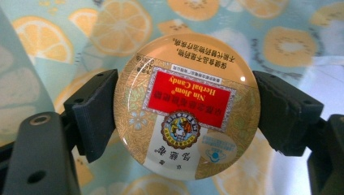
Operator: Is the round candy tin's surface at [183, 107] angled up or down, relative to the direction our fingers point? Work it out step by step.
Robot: Normal (right, down, forward): [0.02, -0.01, -1.00]
Fingers: [0.00, -0.30, 0.95]
Result: Up
